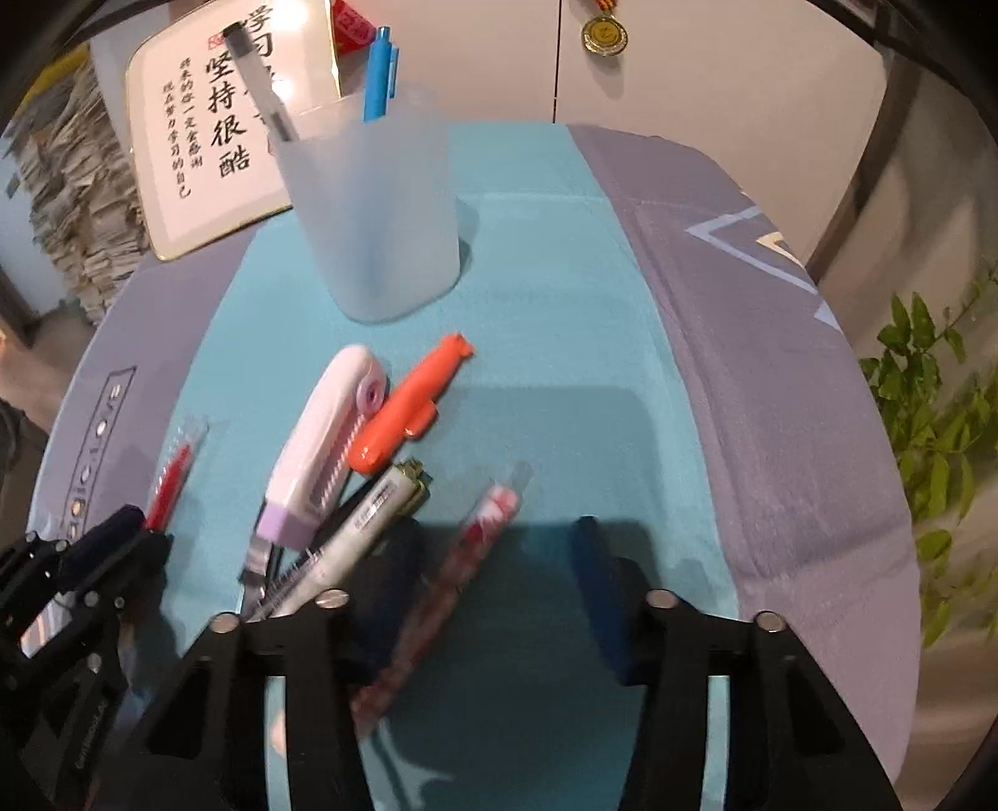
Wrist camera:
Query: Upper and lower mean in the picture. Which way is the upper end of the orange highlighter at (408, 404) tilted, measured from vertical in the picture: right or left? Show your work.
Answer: Ends: upper (463, 336); lower (356, 474)
Result: Right
